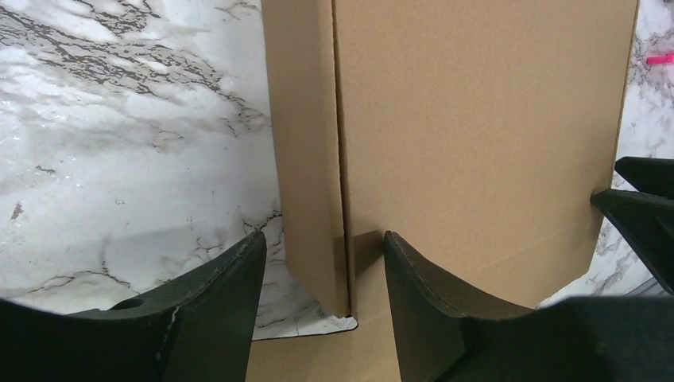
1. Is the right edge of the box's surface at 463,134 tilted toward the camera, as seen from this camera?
No
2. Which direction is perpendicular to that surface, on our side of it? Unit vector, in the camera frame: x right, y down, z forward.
x=0.52, y=0.19, z=-0.83
